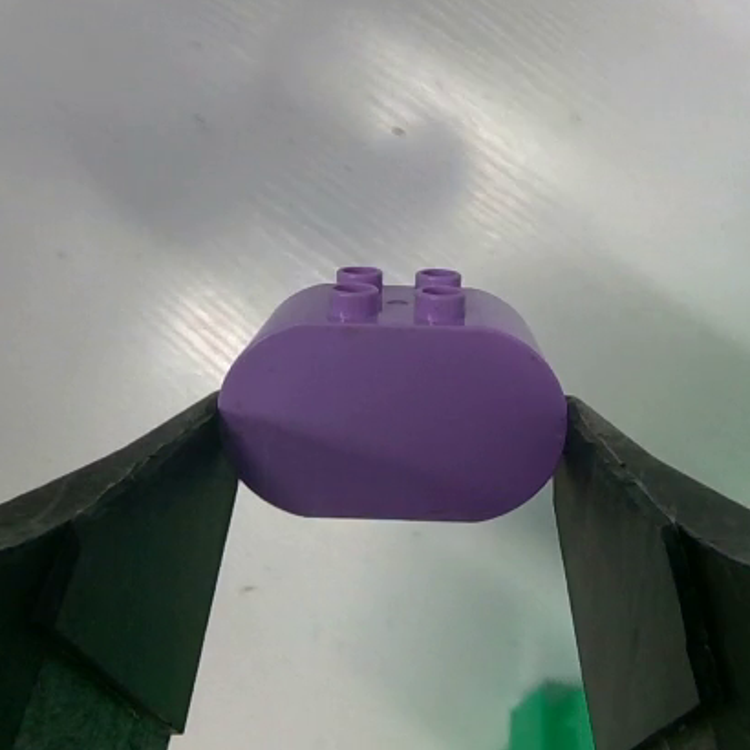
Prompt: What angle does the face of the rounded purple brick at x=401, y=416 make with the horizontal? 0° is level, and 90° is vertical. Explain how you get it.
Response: Normal (right, down, forward): x=-0.08, y=0.31, z=-0.95
Up: x=-0.22, y=0.04, z=-0.97
Result: 18°

